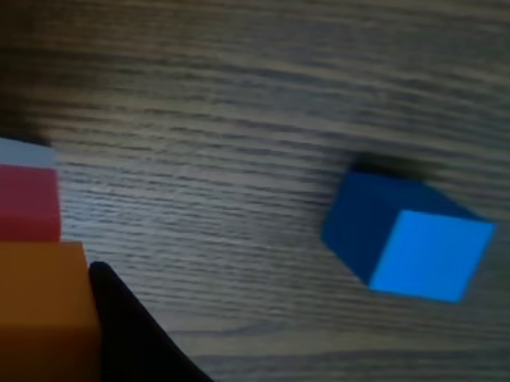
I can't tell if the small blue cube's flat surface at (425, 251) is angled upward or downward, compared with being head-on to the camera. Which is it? down
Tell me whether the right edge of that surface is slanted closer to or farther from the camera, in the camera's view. farther
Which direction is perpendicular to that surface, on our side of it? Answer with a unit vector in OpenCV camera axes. (0.35, 0.40, -0.85)
